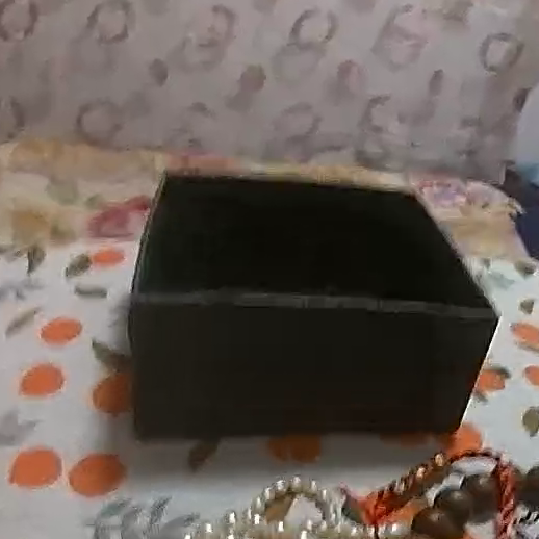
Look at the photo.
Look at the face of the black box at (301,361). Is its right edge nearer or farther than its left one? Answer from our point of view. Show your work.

Normal (right, down, forward): (0.08, 0.46, -0.88)
Result: Farther

